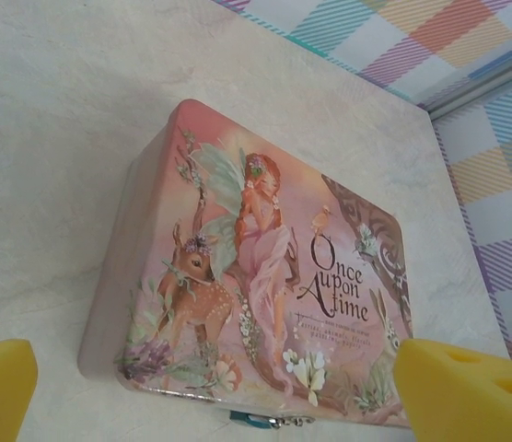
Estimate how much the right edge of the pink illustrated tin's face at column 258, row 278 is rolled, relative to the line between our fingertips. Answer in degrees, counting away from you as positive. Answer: 34
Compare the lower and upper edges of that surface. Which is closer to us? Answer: Lower
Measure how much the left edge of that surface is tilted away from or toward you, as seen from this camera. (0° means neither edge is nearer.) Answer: Toward by 42°
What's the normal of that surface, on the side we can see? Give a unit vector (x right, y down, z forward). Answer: x=0.65, y=-0.31, z=-0.69
